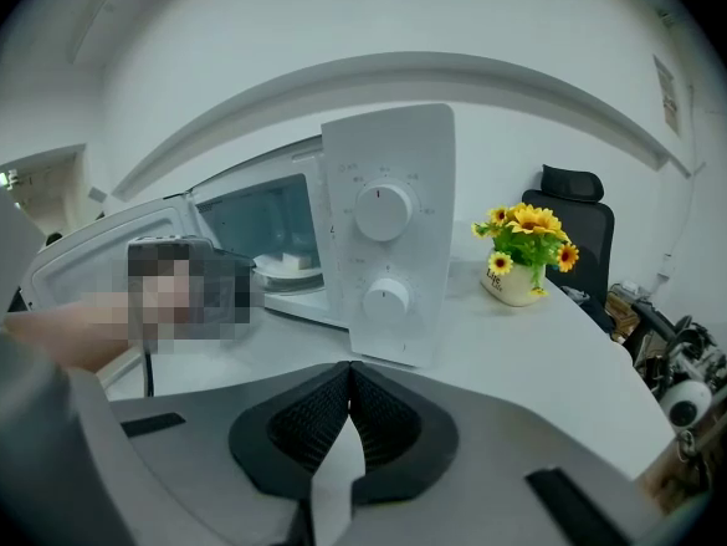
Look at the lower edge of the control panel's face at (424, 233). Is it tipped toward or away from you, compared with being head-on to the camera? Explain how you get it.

Normal (right, down, forward): [-0.35, 0.46, -0.82]
Result: Away.

